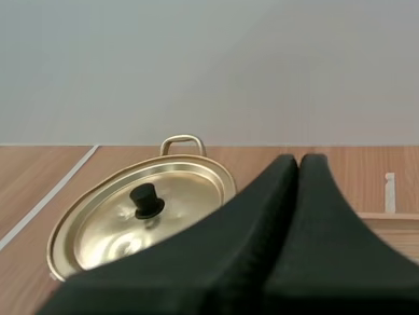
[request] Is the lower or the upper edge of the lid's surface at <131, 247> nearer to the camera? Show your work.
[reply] Normal (right, down, forward): [-0.25, -0.78, -0.57]
Result: lower
